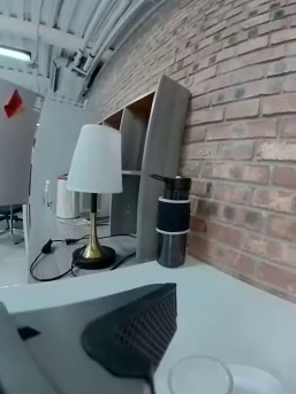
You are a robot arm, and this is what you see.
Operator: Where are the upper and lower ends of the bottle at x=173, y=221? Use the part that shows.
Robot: x=178, y=176 and x=170, y=266
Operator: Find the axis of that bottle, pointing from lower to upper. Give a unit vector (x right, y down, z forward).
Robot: [0.09, -0.99, -0.09]
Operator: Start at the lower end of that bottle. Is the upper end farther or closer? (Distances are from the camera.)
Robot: Closer.
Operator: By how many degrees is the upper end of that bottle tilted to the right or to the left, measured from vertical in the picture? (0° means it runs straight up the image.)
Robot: 5° to the right.
